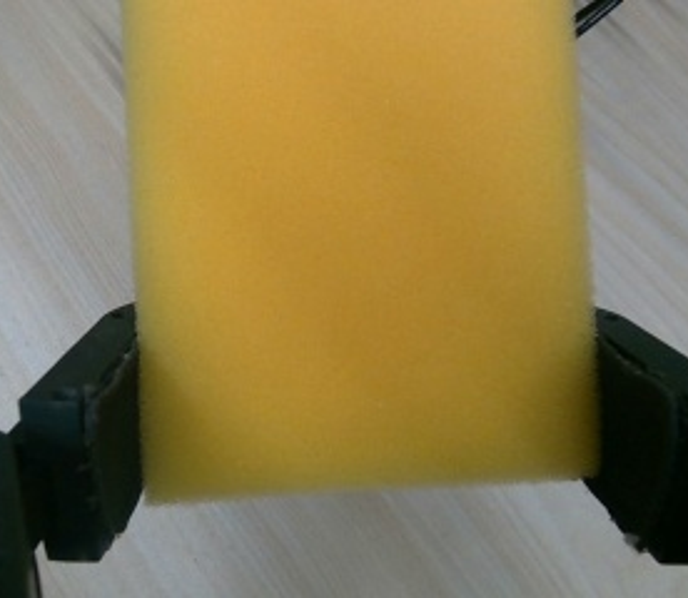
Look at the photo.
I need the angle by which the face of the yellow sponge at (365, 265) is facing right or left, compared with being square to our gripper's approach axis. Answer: 1° left.
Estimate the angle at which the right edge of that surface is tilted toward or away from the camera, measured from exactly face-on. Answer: 5° away.
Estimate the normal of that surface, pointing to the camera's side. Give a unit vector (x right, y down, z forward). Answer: x=0.05, y=-0.01, z=-1.00
